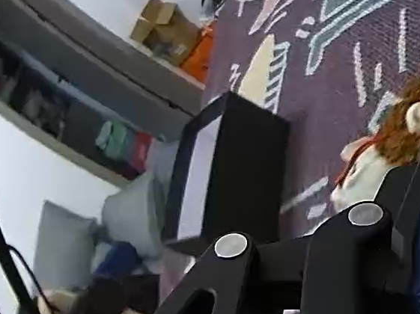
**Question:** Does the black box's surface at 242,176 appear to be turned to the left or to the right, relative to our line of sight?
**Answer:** right

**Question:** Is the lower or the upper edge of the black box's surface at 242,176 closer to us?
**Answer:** lower

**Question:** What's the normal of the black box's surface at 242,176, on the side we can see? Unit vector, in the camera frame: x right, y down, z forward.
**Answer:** (0.39, -0.22, -0.89)

